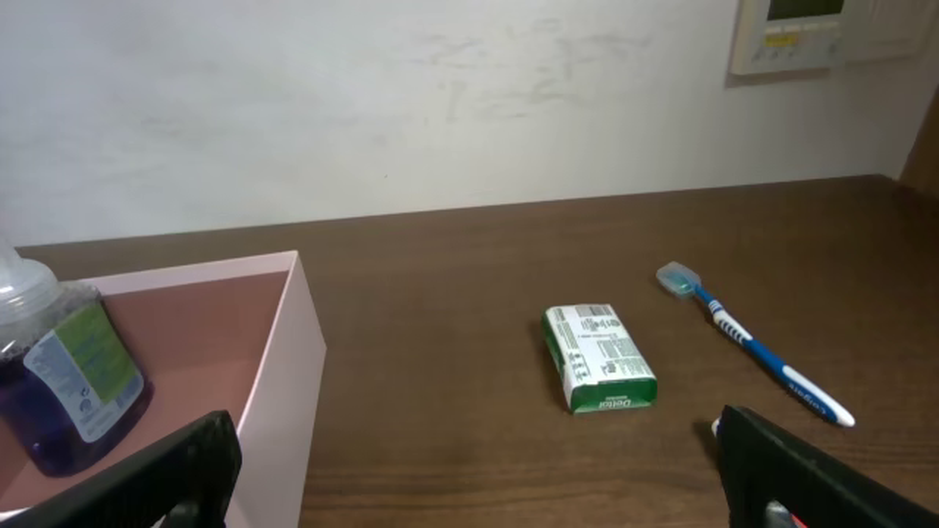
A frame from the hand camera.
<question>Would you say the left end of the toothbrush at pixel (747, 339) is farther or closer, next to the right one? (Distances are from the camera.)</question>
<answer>Farther</answer>
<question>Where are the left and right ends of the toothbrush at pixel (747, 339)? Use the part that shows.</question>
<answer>(665, 264) and (847, 430)</answer>
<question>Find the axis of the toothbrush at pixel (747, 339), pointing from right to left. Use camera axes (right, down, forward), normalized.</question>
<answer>x=-0.18, y=-0.48, z=0.86</answer>
